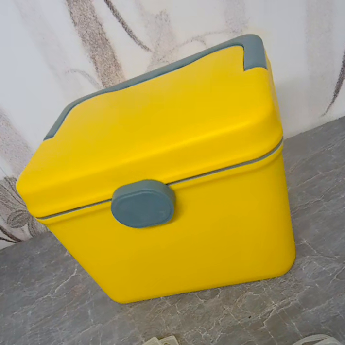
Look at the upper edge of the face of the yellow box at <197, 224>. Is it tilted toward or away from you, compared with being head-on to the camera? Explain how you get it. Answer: Normal (right, down, forward): x=-0.08, y=0.56, z=-0.82
Result: Toward
